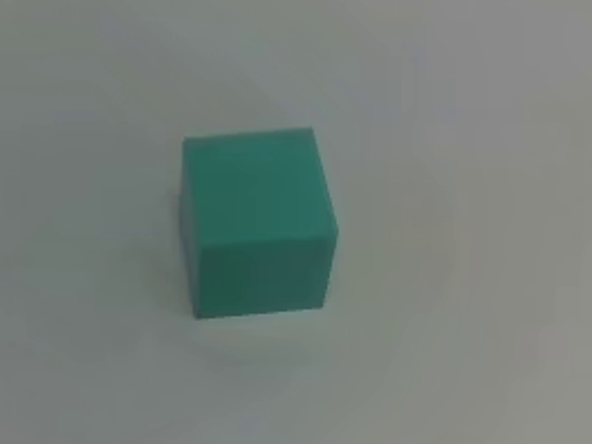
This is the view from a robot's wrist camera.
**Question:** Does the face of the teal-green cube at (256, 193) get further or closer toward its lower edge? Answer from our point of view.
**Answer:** closer

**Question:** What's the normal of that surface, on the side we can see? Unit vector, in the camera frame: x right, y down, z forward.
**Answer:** [0.07, -0.59, -0.81]

